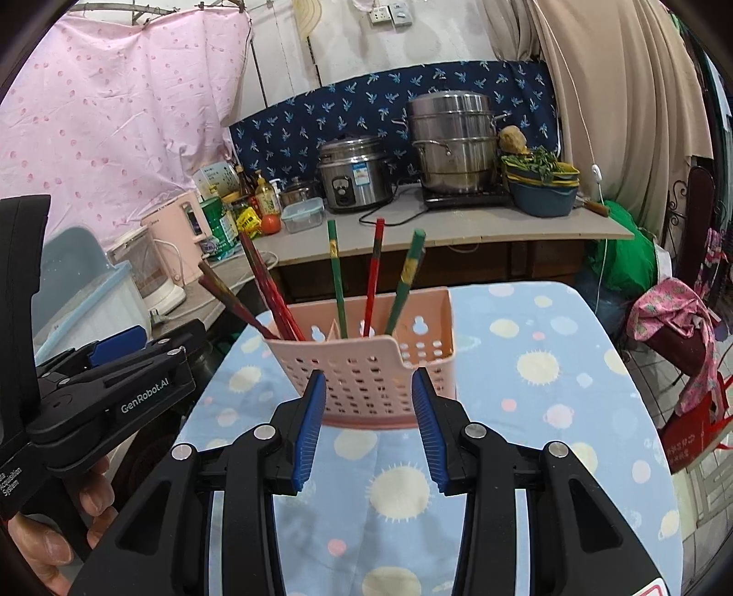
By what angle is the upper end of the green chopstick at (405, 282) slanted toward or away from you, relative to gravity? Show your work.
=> Ends: upper (422, 229); lower (388, 335)
Axis, lower to upper (right, down, forward): [0.17, -0.75, -0.64]
Up: [-0.22, -0.82, -0.53]
Result: Toward by 8 degrees
